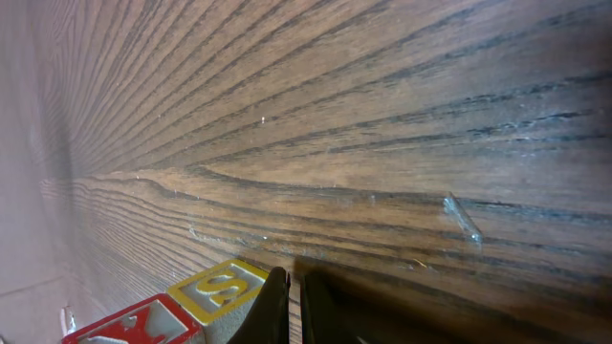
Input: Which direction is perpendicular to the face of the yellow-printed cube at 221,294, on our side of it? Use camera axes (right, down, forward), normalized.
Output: (-0.09, -0.99, -0.15)
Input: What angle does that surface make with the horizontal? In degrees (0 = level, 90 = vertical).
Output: 89°
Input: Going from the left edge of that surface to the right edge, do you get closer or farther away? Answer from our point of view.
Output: closer
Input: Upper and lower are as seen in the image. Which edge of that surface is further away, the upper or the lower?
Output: the upper edge
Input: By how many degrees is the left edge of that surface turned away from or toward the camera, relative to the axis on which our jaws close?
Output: away from the camera by 5°
